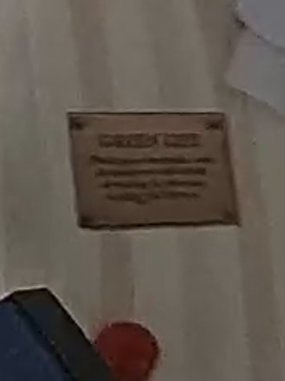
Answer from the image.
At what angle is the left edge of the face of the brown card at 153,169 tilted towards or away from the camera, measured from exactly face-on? 25° towards the camera
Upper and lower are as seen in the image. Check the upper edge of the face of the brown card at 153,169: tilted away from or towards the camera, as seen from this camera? away from the camera
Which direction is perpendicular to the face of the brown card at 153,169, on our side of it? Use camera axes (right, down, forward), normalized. [0.39, -0.31, -0.87]
